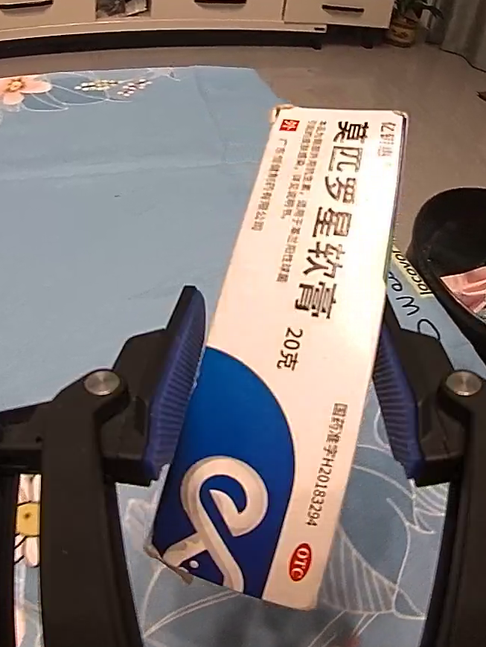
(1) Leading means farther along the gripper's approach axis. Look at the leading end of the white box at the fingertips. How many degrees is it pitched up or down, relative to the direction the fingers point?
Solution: 40° up
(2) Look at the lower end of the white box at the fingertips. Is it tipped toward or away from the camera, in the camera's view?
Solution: toward
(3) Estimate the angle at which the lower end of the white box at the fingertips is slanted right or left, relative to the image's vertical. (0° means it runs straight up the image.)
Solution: 13° left
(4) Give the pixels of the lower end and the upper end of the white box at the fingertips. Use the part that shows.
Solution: [228, 595] and [340, 101]
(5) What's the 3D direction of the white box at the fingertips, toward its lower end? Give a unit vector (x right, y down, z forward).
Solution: [-0.25, 0.93, -0.27]
